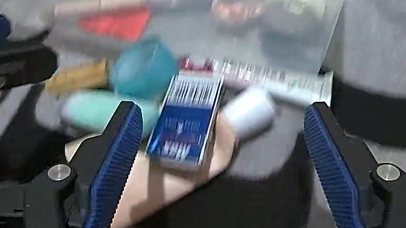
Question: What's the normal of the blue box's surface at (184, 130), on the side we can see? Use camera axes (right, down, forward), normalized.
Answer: [-0.20, -0.53, -0.83]

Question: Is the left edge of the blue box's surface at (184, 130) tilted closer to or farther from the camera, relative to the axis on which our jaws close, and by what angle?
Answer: 9 degrees farther.

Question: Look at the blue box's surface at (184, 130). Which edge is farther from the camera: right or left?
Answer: Left.

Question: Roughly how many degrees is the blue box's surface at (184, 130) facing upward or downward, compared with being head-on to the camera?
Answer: 30 degrees up.

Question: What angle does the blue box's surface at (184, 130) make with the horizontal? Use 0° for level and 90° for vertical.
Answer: 7 degrees.

